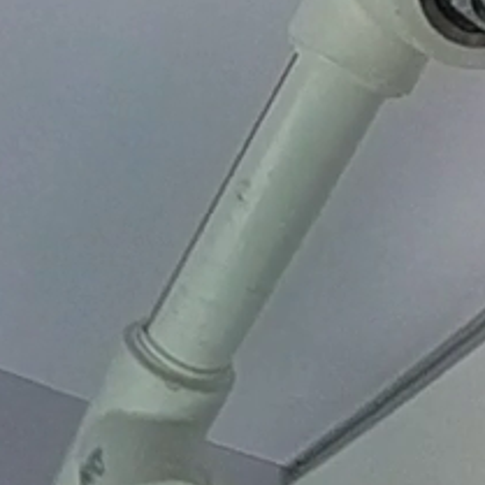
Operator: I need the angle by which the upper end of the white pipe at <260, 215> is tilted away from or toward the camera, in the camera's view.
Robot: 16° toward
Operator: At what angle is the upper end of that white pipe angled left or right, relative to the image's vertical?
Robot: 29° right
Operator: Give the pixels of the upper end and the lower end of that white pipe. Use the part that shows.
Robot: <342, 69> and <178, 361>
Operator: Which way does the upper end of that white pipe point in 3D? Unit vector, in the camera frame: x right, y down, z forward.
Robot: x=0.46, y=-0.83, z=-0.30
